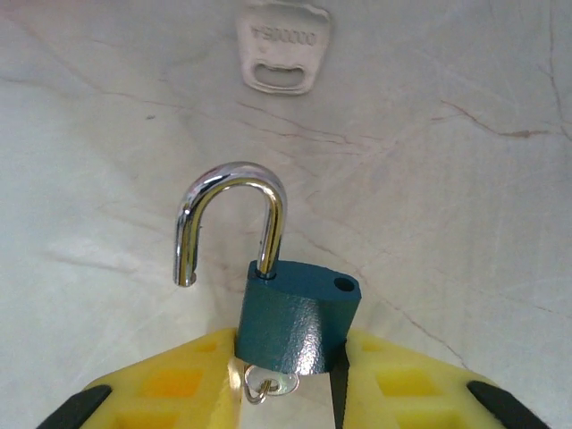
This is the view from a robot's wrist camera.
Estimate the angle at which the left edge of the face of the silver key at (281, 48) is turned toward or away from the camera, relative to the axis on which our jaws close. 1 deg away
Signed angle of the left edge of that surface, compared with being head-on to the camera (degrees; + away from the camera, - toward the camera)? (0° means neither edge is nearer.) 2
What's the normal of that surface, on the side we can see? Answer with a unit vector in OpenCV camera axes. (-0.02, 0.20, -0.98)
